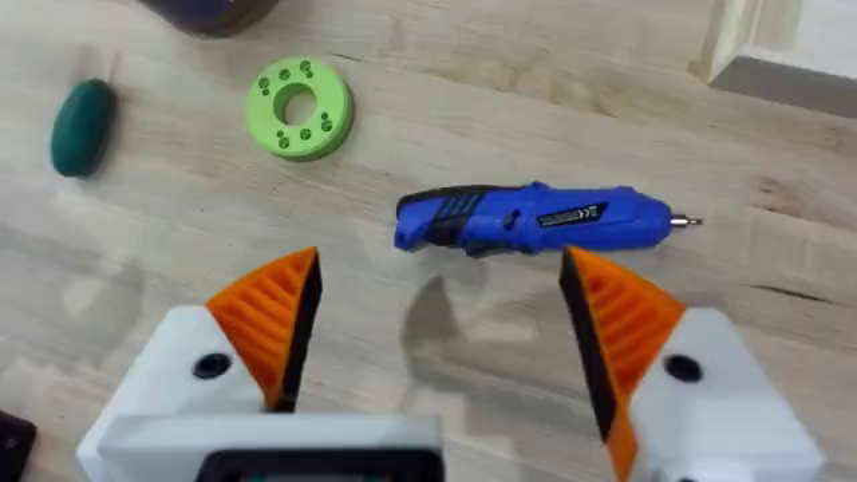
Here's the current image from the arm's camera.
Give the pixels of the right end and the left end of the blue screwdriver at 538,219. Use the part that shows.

701,219 and 395,219

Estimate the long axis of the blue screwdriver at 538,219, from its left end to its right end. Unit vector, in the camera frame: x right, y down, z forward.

(0.99, 0.00, -0.16)

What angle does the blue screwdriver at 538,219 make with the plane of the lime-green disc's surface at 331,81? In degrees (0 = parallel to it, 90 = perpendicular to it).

3 degrees

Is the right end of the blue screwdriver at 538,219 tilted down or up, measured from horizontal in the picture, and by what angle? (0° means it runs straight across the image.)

0 degrees

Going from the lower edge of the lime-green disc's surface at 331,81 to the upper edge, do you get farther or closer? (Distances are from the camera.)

farther

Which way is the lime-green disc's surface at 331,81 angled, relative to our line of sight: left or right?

left

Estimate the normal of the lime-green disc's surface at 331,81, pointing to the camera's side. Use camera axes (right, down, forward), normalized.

(-0.12, -0.13, -0.98)

